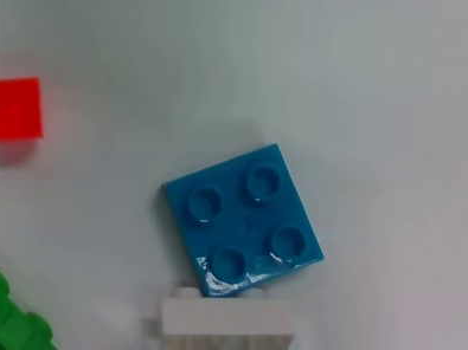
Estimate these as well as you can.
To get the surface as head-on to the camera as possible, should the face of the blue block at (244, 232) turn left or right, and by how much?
Turn it 10° left

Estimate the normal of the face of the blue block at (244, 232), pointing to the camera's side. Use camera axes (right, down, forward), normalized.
(0.16, -0.05, -0.99)

